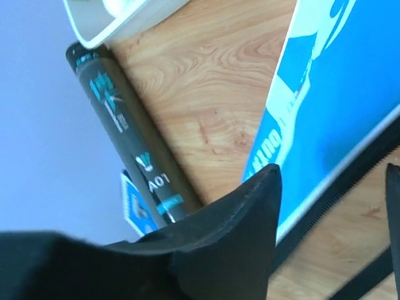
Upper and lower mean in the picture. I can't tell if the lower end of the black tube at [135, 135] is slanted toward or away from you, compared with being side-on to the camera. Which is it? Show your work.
Ends: lower [180, 219]; upper [85, 40]
Axis, upper to lower (right, down, forward): [0.44, 0.78, -0.45]
Result: toward me
